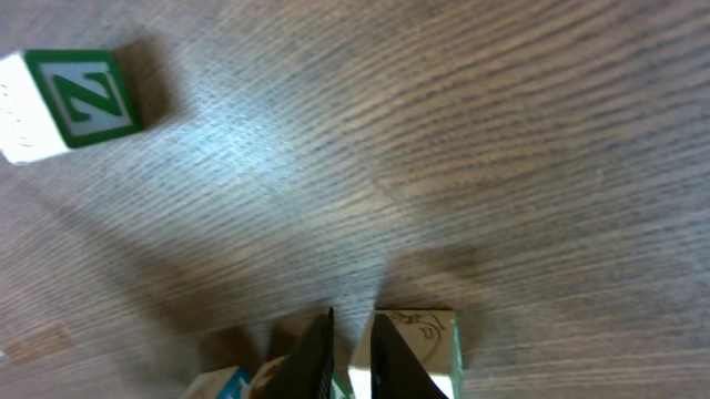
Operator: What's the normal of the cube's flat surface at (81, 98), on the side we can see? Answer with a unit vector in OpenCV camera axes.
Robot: x=0.92, y=-0.13, z=-0.36
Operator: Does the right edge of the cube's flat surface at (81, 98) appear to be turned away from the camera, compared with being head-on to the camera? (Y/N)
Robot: Y
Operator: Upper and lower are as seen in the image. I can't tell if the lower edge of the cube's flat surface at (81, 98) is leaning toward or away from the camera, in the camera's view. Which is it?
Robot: Toward
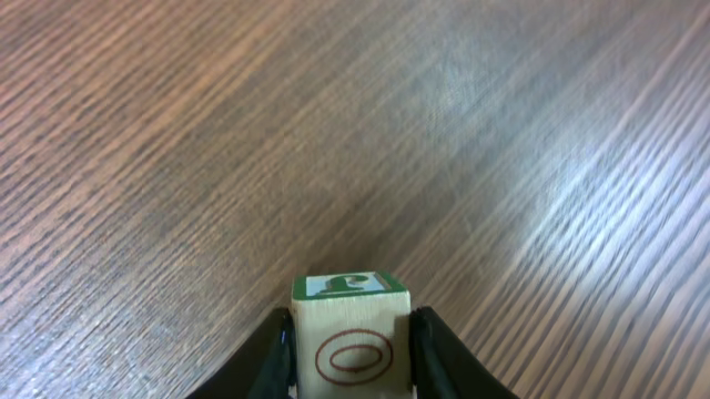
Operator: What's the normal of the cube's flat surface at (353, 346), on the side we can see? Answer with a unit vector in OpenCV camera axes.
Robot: x=0.16, y=0.10, z=-0.98
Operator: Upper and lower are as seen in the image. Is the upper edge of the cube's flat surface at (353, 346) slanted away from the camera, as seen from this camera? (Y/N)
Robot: N
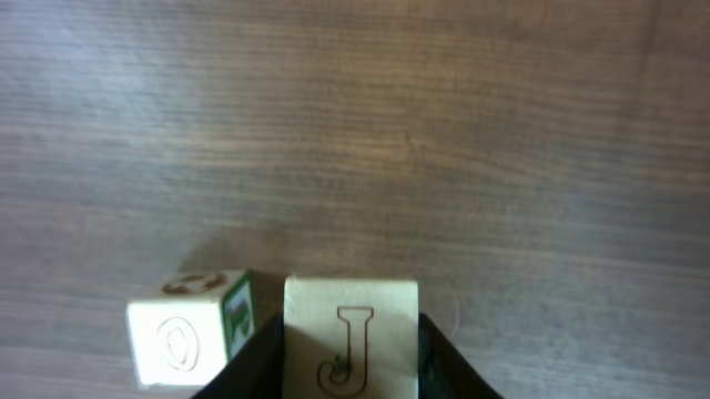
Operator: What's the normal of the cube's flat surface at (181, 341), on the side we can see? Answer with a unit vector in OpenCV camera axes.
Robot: x=-0.04, y=0.10, z=-0.99
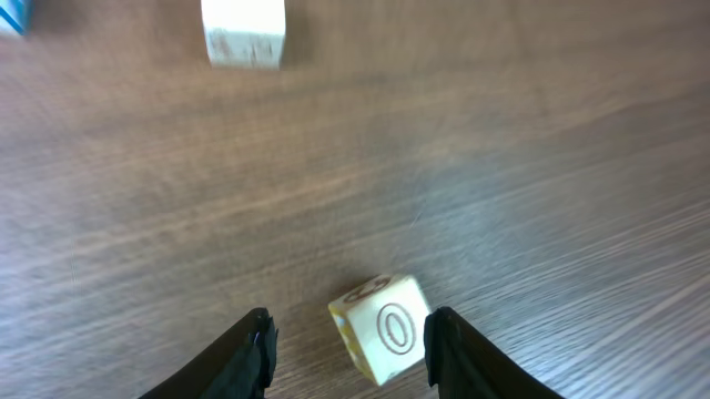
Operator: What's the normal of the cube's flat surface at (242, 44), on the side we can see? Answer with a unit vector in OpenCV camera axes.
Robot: x=0.04, y=0.99, z=-0.13
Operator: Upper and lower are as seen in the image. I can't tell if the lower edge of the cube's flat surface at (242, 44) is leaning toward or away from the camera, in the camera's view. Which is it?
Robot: Away
